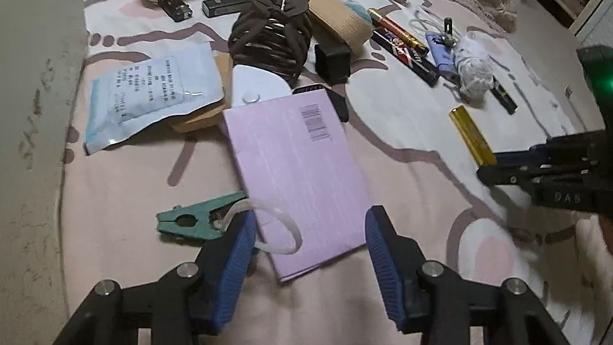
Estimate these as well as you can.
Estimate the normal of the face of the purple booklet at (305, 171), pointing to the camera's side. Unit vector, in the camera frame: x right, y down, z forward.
x=0.27, y=-0.27, z=-0.92
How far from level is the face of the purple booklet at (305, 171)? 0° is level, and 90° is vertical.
12°
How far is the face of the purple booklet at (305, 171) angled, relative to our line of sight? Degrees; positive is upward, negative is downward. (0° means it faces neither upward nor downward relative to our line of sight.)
16
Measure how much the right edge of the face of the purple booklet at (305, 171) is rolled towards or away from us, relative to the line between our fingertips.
15° away
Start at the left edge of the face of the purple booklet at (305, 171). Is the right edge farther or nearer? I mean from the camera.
farther
